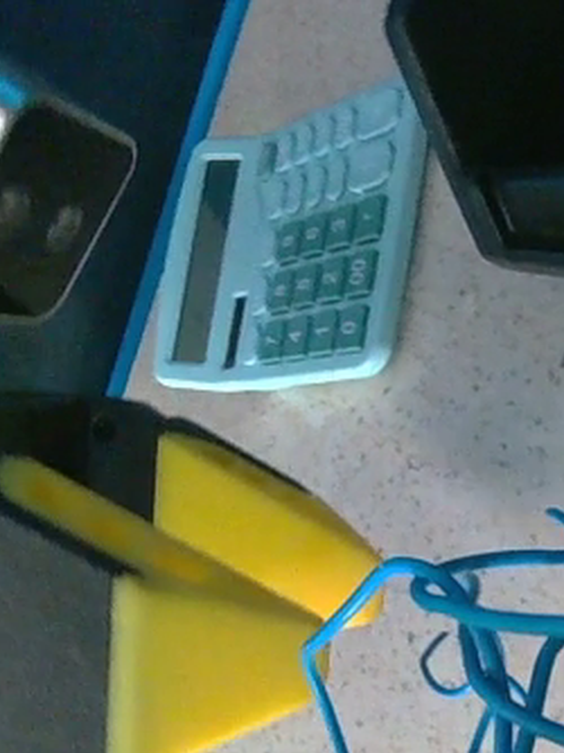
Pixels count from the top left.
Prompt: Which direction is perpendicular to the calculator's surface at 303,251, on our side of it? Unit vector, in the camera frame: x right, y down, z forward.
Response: x=-0.80, y=-0.27, z=-0.54

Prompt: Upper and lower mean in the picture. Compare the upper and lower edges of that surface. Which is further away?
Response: Upper

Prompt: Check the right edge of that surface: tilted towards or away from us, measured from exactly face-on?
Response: Towards

